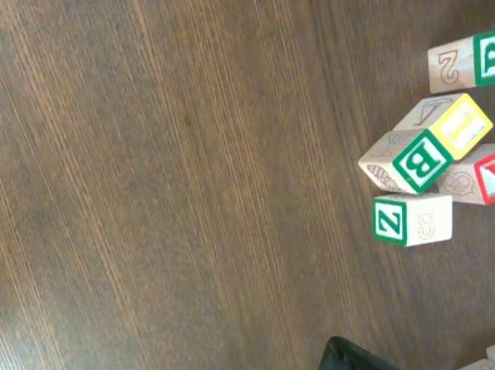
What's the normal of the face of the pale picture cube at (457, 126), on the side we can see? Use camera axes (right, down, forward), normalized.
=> x=0.40, y=0.06, z=-0.91
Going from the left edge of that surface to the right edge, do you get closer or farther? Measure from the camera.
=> farther
